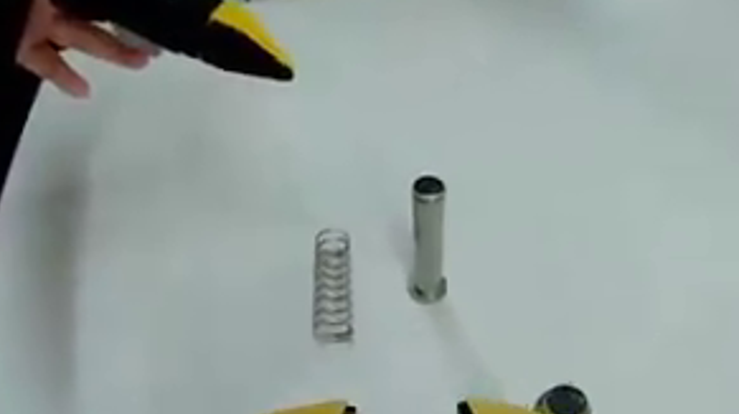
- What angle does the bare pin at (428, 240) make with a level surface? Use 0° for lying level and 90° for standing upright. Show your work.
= Ends: lower (427, 303); upper (430, 176)
Axis, upper to lower (right, down, forward): [0.06, 0.73, 0.68]
Up: [-0.07, -0.74, -0.67]
Result: 89°
